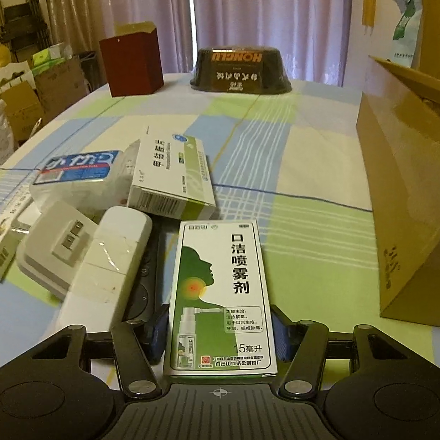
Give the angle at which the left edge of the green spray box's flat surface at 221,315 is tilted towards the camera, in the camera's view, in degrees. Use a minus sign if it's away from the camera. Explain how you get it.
Normal (right, down, forward): [-0.02, -0.78, -0.62]
Result: -1
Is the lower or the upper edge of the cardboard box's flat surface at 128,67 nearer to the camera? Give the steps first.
Normal (right, down, forward): [-0.18, 0.73, -0.66]
Result: The upper edge.
